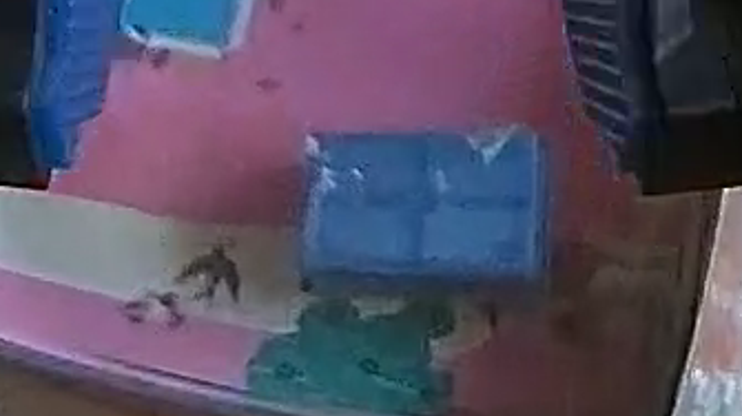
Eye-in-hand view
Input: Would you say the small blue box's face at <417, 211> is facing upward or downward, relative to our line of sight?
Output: up
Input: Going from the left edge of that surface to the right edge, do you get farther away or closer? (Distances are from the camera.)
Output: closer
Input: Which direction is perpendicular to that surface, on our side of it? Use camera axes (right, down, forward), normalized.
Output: [-0.18, -0.20, -0.96]
